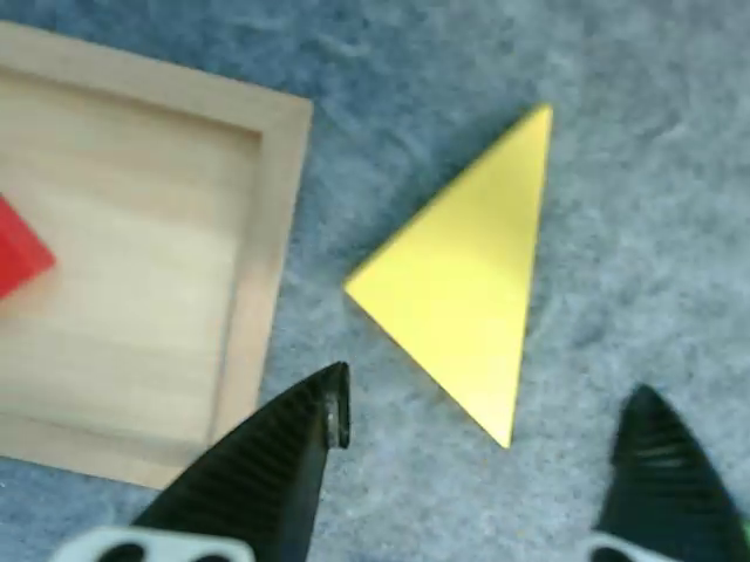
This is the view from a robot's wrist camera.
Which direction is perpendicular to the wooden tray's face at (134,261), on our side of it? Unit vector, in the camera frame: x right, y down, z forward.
x=-0.02, y=0.32, z=-0.95

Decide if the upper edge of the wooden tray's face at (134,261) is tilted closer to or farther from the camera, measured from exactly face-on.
Closer to the camera

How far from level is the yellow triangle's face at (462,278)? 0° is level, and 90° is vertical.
1 degree

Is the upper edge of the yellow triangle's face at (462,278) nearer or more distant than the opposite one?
Nearer

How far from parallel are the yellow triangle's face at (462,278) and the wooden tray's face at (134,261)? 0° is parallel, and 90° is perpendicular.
1 degree

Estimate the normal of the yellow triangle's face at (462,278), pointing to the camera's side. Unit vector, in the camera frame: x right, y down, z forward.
x=-0.03, y=0.31, z=-0.95

